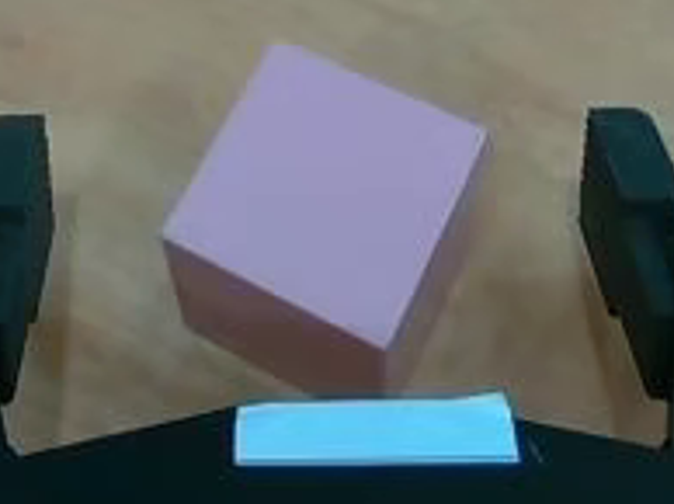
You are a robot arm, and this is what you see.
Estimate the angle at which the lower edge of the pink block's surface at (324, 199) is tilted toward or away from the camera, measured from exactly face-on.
24 degrees toward
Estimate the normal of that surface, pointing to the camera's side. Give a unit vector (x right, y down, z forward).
[-0.01, -0.37, -0.93]
